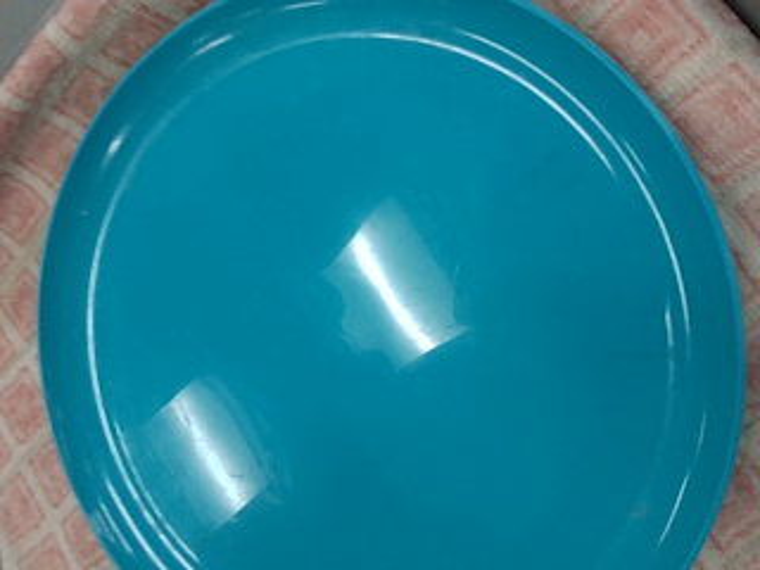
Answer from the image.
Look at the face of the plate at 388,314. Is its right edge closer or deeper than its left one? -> Closer.
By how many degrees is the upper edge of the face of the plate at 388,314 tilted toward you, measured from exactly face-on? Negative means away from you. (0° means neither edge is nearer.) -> 6
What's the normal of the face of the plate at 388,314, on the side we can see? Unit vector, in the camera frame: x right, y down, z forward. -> (-0.39, 0.06, -0.92)
